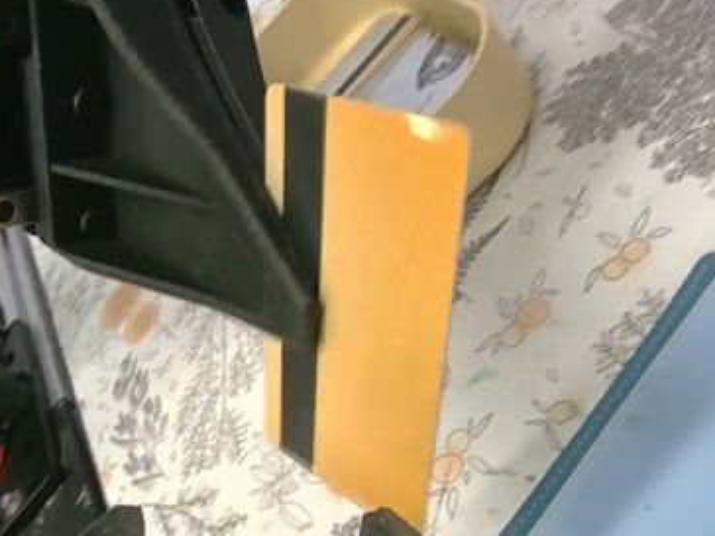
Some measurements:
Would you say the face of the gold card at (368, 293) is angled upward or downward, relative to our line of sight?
down

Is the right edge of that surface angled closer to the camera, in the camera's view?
yes

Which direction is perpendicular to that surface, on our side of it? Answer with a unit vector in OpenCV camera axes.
x=-0.69, y=0.20, z=-0.70

